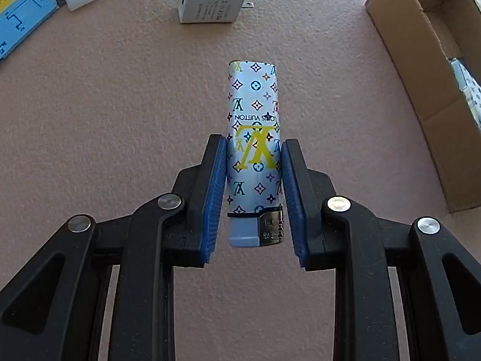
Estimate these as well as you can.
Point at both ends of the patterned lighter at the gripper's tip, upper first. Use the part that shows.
(x=251, y=60) and (x=256, y=246)
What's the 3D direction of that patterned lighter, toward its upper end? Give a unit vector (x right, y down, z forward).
x=-0.02, y=-1.00, z=0.06
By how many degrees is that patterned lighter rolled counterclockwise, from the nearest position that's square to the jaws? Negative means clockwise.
2
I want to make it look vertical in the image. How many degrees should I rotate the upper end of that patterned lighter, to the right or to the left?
Turn it 2° to the right.
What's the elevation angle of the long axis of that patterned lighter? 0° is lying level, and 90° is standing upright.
6°.
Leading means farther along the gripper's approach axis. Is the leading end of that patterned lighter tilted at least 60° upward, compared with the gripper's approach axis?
No.
